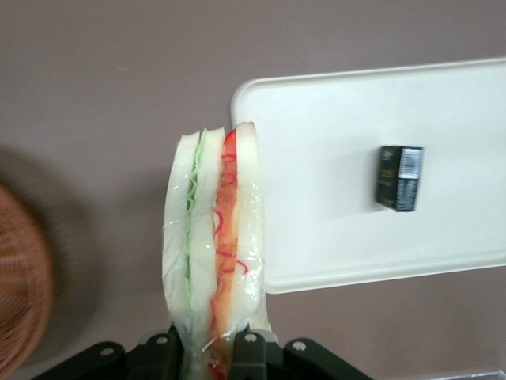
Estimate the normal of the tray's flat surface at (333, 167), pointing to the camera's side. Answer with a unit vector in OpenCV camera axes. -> x=0.05, y=0.15, z=-0.99
